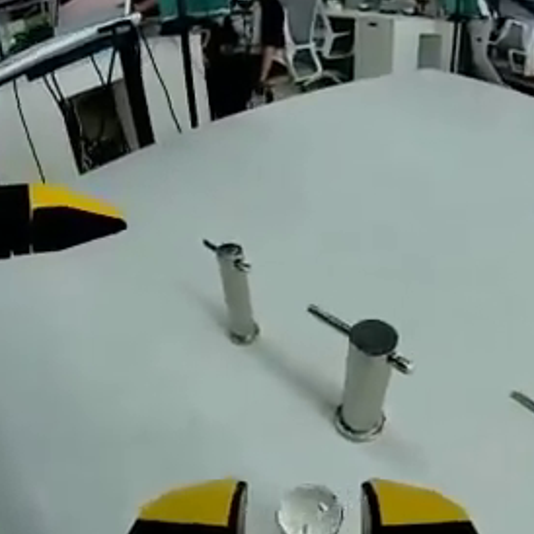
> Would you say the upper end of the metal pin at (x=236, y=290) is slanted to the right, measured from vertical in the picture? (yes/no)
no
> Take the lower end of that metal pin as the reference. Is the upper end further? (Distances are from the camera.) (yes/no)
no
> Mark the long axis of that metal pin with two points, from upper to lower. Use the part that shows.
(x=228, y=236) and (x=245, y=344)
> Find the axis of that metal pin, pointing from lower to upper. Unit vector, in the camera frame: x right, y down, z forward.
[-0.07, -0.79, -0.61]
